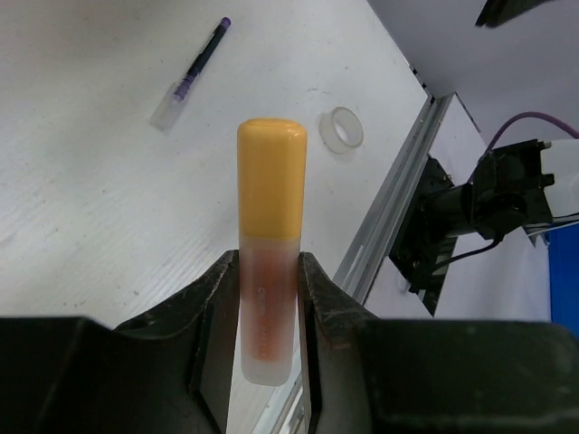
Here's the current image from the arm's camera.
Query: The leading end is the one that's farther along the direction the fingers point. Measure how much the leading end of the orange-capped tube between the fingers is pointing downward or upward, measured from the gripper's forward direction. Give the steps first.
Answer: Ends: upper (274, 118); lower (266, 385)
Axis, lower to upper (right, down, forward): [0.05, -0.93, -0.37]
Fingers: [0.00, -0.77, 0.64]
Result: up by 62°
